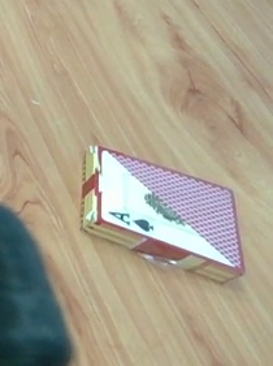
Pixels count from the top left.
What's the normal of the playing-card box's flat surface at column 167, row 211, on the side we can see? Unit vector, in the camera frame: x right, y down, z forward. [0.50, -0.47, -0.73]
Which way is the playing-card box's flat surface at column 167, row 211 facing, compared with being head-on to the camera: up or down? up
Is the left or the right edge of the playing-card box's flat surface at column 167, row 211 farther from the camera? the right edge
